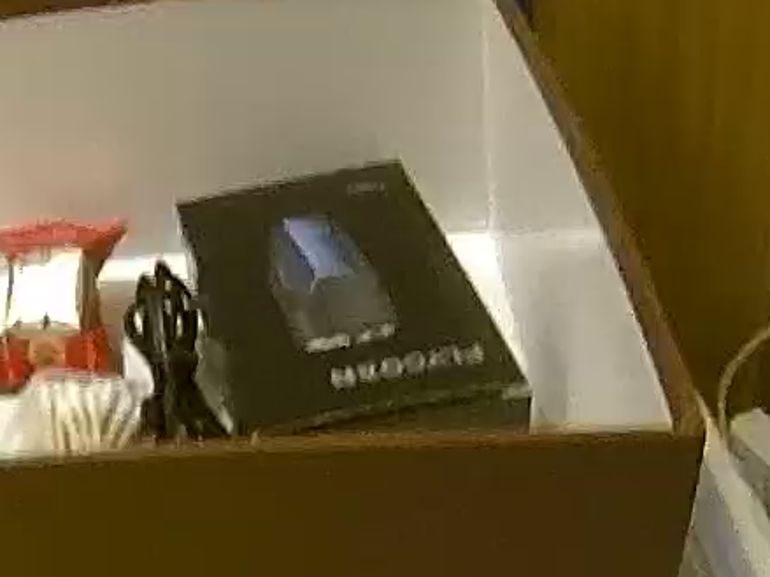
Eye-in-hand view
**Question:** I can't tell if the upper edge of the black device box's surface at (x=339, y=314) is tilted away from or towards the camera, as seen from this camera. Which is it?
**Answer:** Away from the camera.

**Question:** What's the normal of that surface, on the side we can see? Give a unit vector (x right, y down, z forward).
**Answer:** x=-0.05, y=-0.81, z=-0.58

